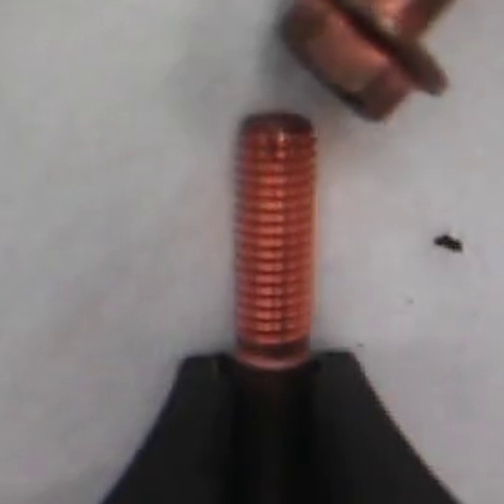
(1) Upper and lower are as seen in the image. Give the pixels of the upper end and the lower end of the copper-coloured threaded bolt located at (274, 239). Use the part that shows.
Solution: (276, 114) and (272, 368)
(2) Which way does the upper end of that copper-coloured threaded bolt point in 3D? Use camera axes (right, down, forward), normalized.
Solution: x=0.01, y=-0.92, z=-0.39
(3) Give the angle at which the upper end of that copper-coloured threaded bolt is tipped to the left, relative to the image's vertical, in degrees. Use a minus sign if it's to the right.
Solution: -1
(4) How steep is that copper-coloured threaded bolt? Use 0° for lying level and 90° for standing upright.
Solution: 5°
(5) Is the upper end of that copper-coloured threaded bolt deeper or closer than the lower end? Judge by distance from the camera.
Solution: Closer
